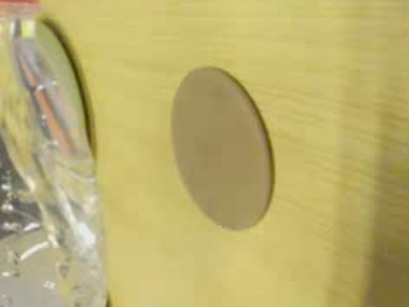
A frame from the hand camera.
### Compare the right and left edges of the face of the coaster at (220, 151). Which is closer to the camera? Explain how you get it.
Normal (right, down, forward): (-0.84, 0.22, -0.50)
Result: the right edge

